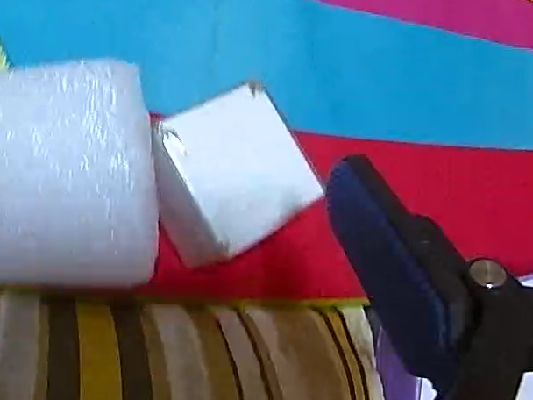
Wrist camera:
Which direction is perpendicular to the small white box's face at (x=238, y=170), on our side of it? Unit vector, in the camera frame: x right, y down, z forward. (0.45, -0.18, -0.87)
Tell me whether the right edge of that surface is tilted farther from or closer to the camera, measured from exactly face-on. farther
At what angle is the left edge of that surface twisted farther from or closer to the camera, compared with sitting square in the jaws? 13° closer
